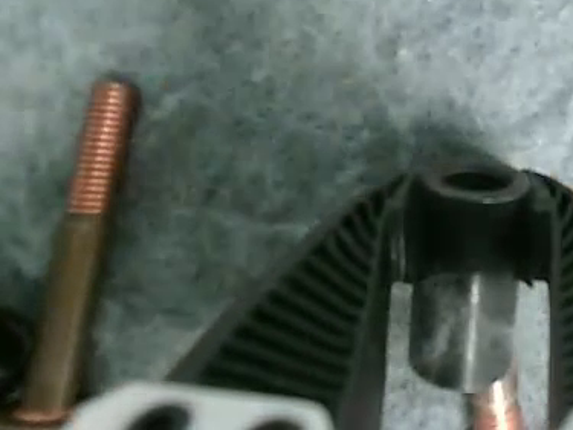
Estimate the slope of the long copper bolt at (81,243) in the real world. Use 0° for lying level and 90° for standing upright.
2°
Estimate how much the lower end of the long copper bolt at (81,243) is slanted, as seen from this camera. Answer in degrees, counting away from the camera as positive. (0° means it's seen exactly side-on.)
7
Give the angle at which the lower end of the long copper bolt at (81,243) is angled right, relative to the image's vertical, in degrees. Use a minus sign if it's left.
-11
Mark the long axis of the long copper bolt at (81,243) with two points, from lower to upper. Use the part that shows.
(46,426) and (116,80)
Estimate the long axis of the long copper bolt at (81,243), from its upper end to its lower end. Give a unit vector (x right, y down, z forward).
[-0.13, 0.99, 0.06]
